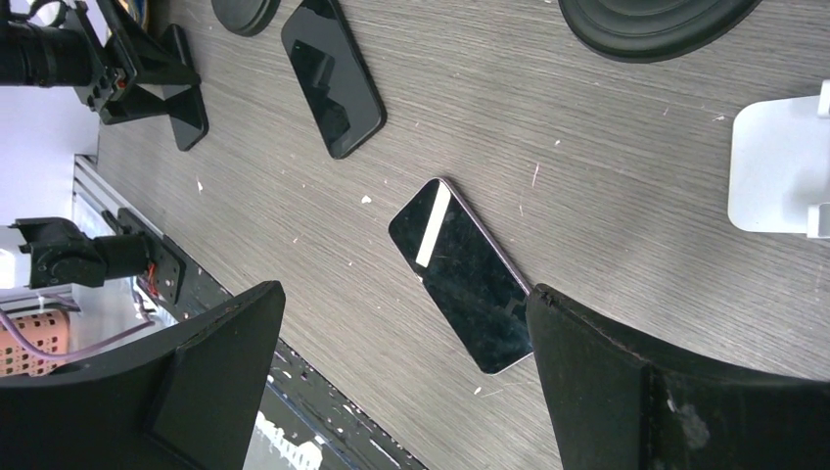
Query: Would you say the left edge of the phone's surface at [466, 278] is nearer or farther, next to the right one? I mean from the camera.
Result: Farther
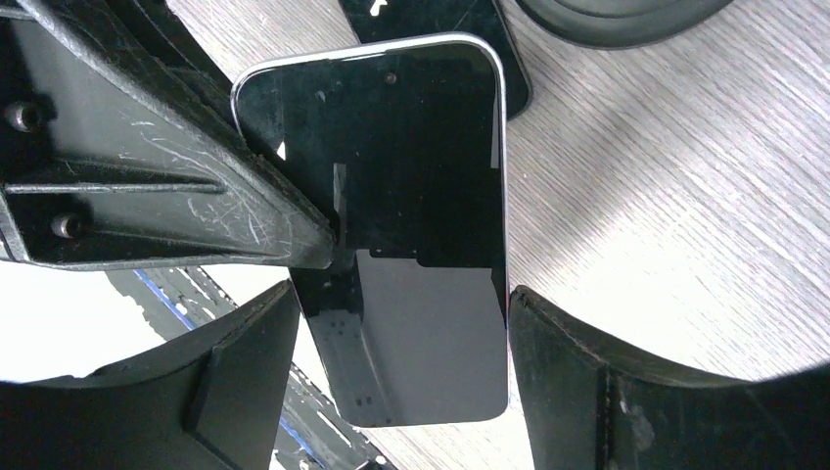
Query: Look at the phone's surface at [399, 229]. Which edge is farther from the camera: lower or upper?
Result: Lower
